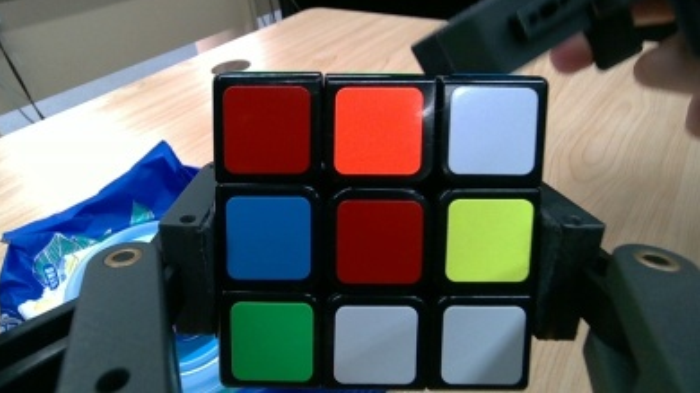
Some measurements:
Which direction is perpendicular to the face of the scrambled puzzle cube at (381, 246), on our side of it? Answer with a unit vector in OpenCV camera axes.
[0.04, 0.14, -0.99]
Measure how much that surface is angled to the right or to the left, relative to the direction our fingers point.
2 degrees left
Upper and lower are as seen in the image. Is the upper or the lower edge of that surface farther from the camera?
Lower
